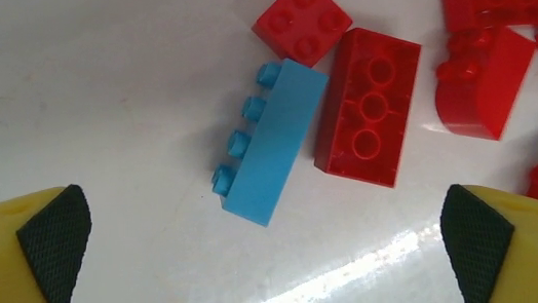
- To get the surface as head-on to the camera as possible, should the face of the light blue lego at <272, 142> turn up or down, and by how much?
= turn it up by 6 deg
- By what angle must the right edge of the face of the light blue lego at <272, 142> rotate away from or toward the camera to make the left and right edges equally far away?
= turn it toward the camera by 9 deg
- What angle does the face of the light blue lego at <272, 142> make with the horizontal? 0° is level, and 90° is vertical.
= 1 deg
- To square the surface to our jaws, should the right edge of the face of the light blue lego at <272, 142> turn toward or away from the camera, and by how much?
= turn it toward the camera by 8 deg
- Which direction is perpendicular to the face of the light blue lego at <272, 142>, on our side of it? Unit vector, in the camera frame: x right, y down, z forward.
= (0.15, 0.12, -0.98)
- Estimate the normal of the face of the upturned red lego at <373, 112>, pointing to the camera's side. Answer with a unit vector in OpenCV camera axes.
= (0.12, 0.12, -0.99)
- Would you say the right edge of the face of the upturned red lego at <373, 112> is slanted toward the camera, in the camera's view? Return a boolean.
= false
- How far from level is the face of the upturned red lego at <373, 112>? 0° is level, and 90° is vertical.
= 3 deg
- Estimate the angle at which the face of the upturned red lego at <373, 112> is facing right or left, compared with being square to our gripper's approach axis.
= right by 8 deg
